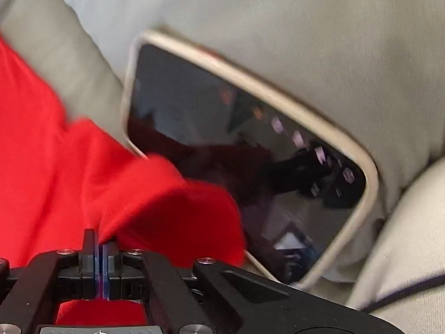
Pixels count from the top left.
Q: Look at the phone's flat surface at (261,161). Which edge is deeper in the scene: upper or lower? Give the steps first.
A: Normal (right, down, forward): (-0.63, 0.20, -0.75)
Result: Lower
